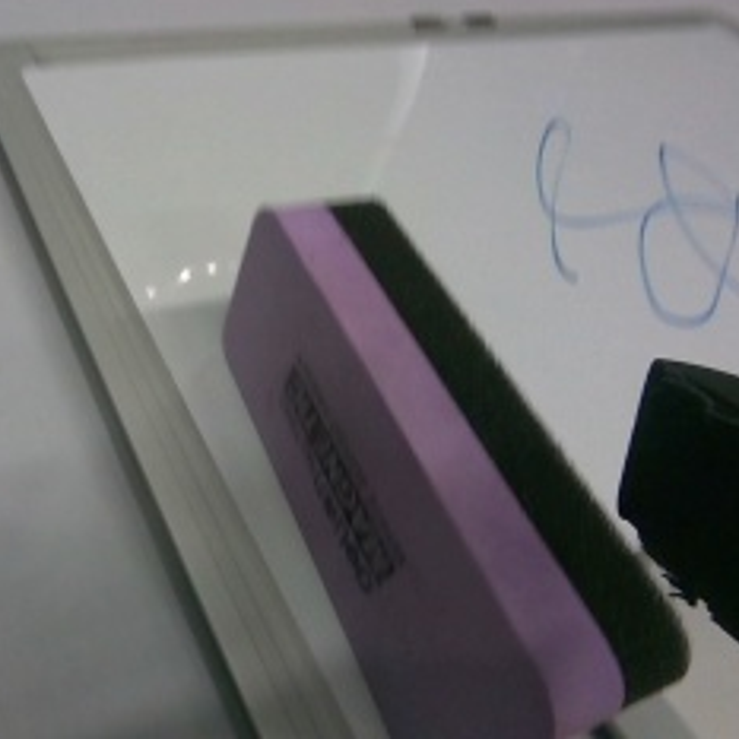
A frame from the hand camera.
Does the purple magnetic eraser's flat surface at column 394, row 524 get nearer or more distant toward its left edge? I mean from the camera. More distant.
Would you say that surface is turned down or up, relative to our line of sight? Down.
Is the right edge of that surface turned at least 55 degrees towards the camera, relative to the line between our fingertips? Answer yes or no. Yes.
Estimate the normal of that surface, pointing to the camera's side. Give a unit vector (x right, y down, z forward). x=-0.80, y=0.10, z=-0.59
